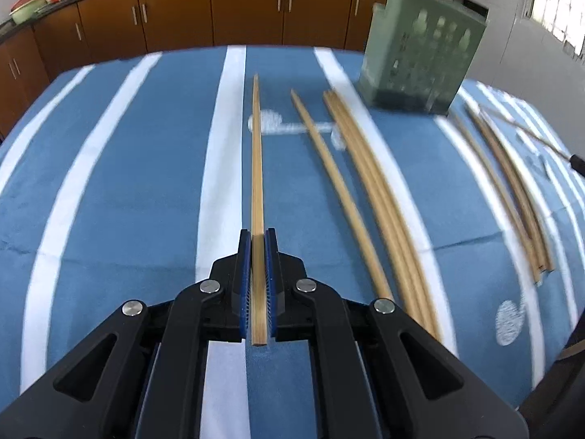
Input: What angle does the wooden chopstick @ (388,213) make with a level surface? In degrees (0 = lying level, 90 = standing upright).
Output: 1°
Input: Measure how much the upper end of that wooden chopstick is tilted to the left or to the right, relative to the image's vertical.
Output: left by 22°
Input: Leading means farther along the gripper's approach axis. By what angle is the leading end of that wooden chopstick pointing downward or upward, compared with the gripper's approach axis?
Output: up by 33°
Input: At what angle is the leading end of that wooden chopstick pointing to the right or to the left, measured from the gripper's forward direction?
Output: left by 6°
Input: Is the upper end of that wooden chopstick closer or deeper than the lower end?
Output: deeper
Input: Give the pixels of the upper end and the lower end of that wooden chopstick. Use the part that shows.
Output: (327,91) and (427,342)
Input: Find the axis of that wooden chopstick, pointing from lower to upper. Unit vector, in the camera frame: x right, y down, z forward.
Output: (-0.17, -0.85, 0.49)
